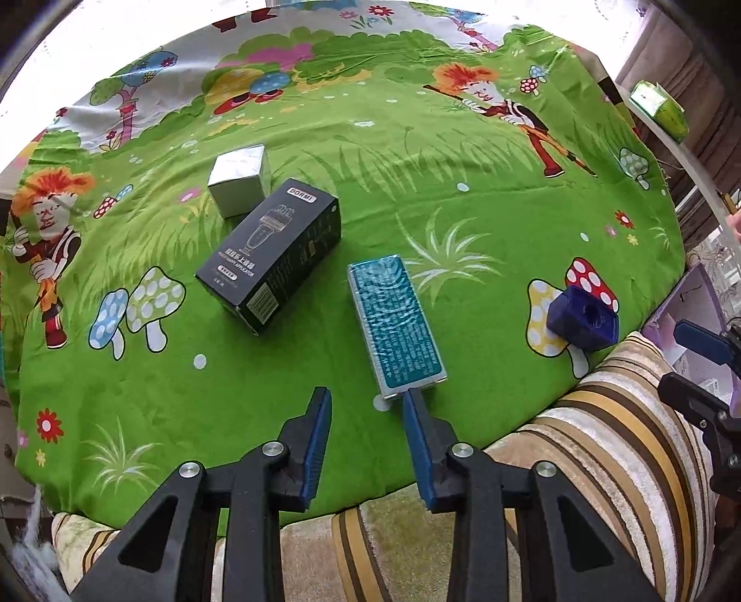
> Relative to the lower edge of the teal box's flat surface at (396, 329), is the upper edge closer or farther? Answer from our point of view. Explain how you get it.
Normal (right, down, forward): [0.01, -0.41, -0.91]
Result: farther
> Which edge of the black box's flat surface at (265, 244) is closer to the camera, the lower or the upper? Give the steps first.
Normal (right, down, forward): [0.03, -0.41, -0.91]
Result: the lower edge
